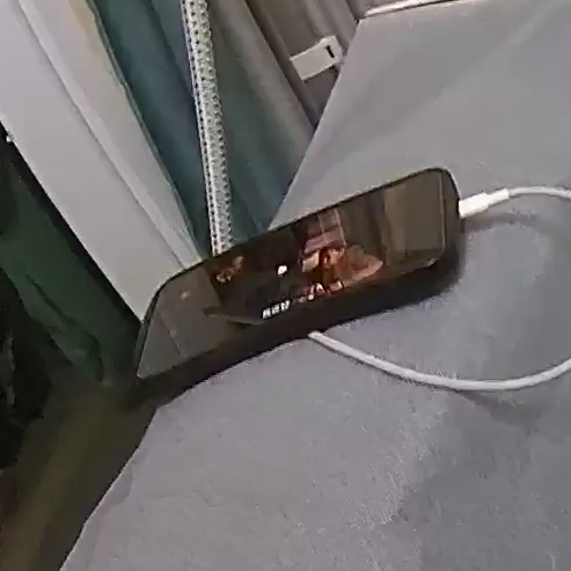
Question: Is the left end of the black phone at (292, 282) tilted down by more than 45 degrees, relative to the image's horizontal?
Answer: nope

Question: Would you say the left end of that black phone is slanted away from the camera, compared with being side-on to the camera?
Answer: yep

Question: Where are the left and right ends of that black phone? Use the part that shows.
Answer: (127, 359) and (464, 216)

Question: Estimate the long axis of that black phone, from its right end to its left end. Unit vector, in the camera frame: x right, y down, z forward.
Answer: [-0.89, 0.33, 0.32]

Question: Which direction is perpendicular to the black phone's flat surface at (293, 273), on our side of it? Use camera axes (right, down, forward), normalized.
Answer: [-0.46, -0.73, -0.51]

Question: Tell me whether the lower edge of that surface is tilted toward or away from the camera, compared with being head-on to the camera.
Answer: toward the camera

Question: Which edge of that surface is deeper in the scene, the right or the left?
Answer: the left edge

